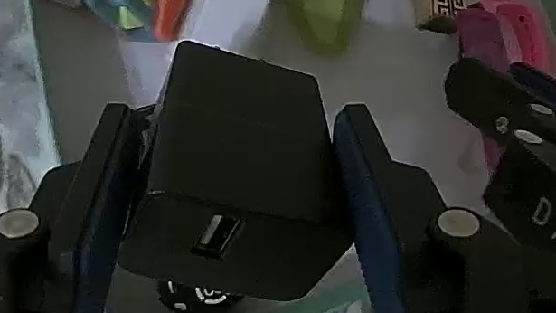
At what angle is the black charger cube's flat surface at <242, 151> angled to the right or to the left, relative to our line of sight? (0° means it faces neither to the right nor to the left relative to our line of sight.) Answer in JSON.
{"direction": "right", "degrees": 20}
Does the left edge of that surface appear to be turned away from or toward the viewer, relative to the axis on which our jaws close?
Toward.
